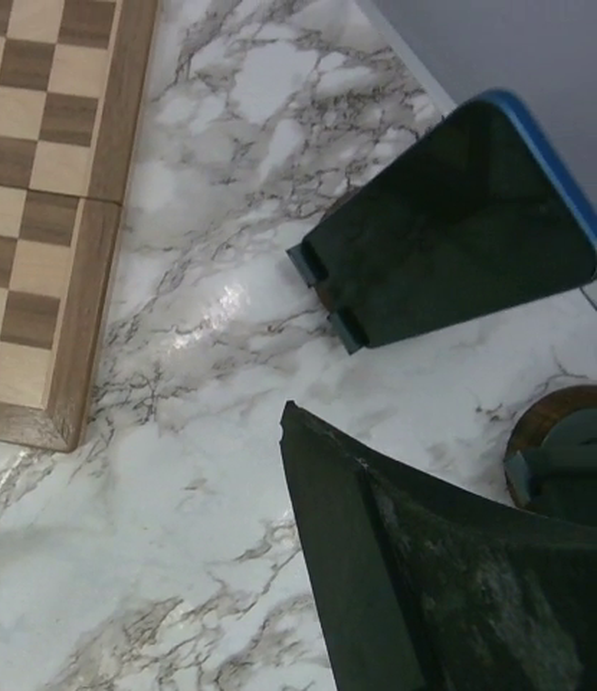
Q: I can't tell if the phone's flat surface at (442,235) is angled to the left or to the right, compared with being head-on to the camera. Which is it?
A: left
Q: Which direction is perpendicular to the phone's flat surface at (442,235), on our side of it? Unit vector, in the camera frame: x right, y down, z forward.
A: [-0.77, 0.49, -0.41]
